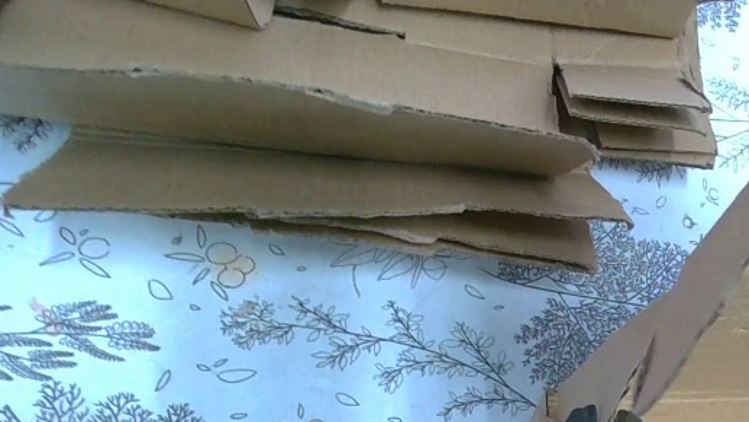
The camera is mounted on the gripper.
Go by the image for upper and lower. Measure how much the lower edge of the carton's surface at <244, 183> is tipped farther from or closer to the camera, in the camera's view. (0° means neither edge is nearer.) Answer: Closer by 69 degrees
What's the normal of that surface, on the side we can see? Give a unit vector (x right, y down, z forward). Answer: x=-0.04, y=-0.92, z=-0.40
